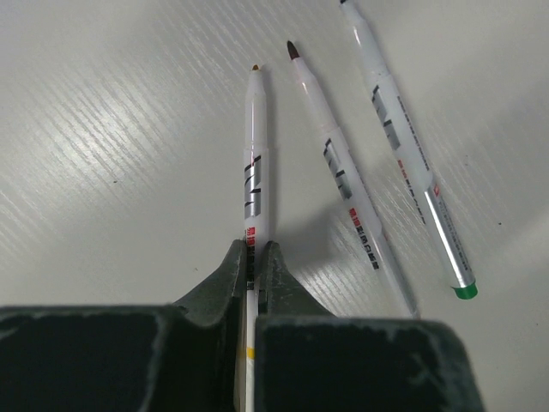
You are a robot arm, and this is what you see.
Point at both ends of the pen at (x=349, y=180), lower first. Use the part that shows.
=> (x=408, y=320) and (x=289, y=41)
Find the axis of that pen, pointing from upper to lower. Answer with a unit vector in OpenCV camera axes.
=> x=0.43, y=0.88, z=0.21
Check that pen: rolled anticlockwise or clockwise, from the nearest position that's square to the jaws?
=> anticlockwise
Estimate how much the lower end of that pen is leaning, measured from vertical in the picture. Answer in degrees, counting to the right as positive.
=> 23
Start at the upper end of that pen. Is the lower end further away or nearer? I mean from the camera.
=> further away
